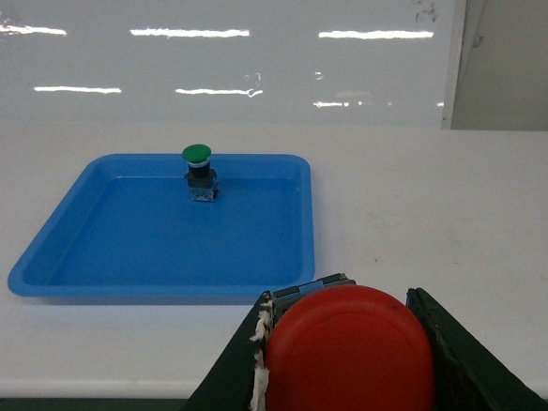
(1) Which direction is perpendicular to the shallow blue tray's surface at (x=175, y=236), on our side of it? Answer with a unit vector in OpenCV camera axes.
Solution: [-0.04, -0.76, -0.64]
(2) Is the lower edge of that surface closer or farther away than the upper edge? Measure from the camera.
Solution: Closer
